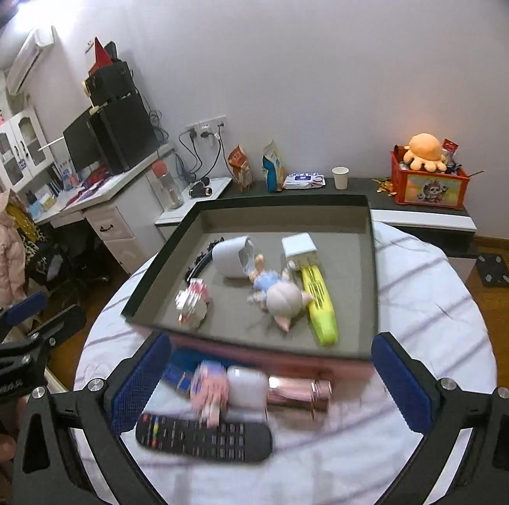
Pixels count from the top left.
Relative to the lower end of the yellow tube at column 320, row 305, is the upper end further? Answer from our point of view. Yes
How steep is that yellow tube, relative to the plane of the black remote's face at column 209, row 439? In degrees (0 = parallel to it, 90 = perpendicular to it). 1°
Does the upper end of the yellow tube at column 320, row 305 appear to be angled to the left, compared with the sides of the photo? Yes
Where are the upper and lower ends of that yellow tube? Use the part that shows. column 310, row 265 and column 330, row 345
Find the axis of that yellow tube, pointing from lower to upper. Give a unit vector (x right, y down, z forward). x=-0.02, y=-0.65, z=0.76
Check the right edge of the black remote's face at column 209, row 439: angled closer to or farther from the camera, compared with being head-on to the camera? Closer
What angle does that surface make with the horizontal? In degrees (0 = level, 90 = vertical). 2°
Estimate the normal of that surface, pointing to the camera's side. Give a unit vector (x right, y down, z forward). x=-0.25, y=-0.73, z=-0.64
